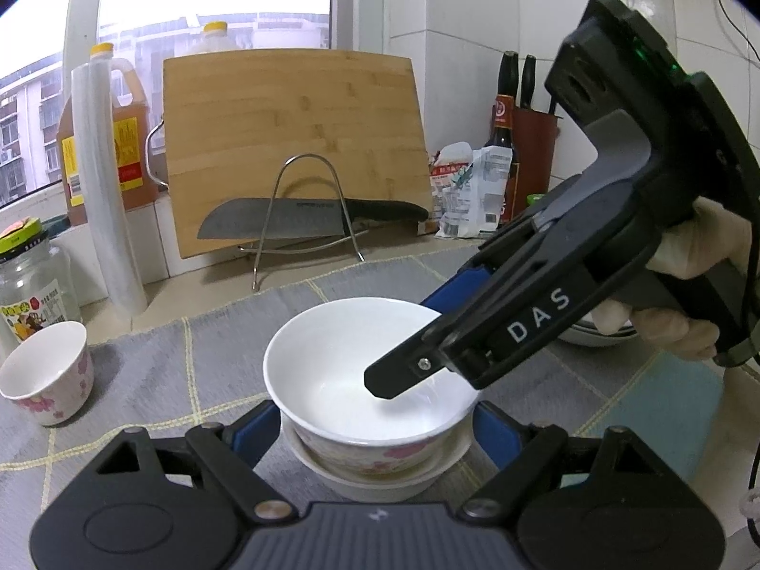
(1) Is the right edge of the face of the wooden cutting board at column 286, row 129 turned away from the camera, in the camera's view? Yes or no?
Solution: Yes
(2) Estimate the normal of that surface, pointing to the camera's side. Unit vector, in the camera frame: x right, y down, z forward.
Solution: [0.51, 0.09, -0.86]
